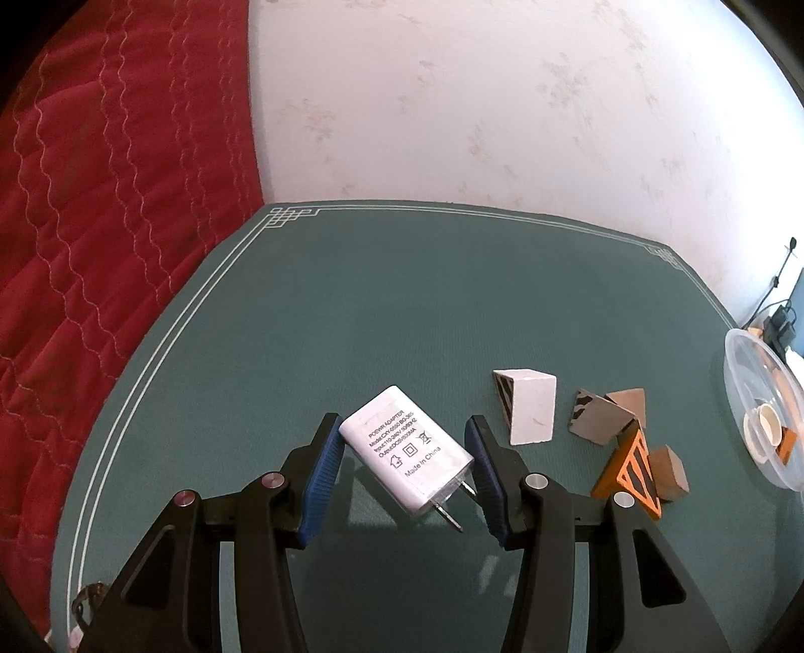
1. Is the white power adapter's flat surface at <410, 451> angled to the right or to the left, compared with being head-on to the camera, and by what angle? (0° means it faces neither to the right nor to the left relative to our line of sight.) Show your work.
Normal (right, down, forward): [0.00, -0.71, -0.71]
Result: right by 1°
